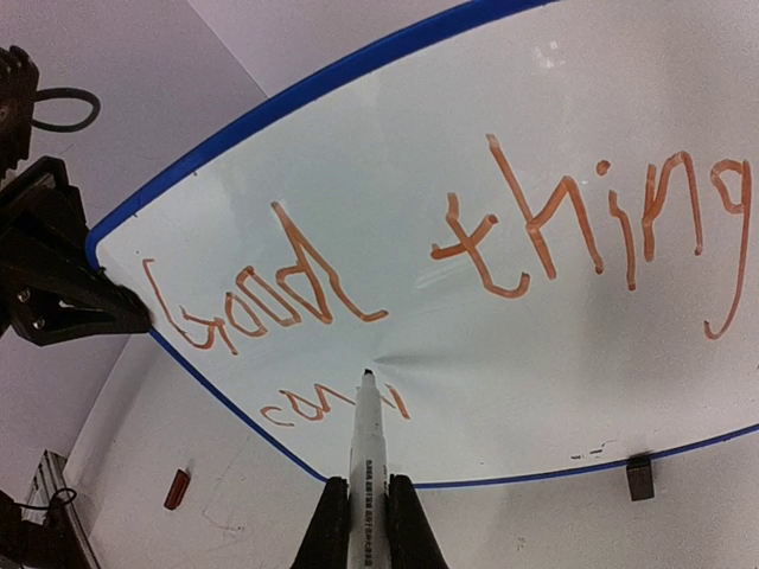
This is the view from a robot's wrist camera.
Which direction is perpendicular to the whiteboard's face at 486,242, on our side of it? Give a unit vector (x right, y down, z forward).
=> x=-0.17, y=0.65, z=-0.74
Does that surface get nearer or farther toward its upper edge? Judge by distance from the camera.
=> nearer
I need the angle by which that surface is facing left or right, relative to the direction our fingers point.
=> 11° left
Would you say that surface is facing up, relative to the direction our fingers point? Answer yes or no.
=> no
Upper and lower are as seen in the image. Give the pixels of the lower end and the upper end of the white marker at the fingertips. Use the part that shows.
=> 367,568 and 370,370
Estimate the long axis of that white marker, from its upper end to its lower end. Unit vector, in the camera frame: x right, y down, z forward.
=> x=0.01, y=0.30, z=-0.95
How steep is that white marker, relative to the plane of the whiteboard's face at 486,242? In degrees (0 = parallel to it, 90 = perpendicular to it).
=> 64°
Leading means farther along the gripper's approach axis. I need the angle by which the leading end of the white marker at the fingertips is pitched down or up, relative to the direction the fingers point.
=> 9° down
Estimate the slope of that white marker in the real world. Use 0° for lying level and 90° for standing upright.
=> 30°
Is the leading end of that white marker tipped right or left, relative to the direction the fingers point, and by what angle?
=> 1° right
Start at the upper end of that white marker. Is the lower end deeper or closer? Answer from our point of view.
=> closer
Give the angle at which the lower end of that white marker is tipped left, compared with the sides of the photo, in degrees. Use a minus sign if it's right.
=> 1
